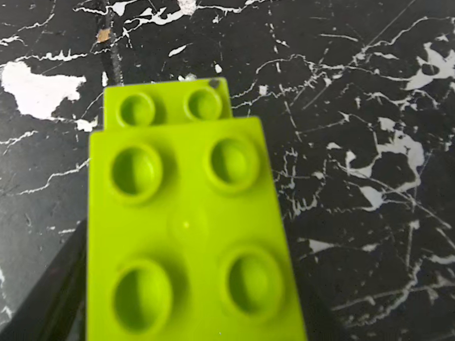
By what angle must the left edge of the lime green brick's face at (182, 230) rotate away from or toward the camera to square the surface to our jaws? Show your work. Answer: Normal (right, down, forward): x=0.17, y=-0.18, z=-0.97
Line between the fingertips: x=0.99, y=-0.02, z=0.14
Result: Turn it 2 deg away from the camera.
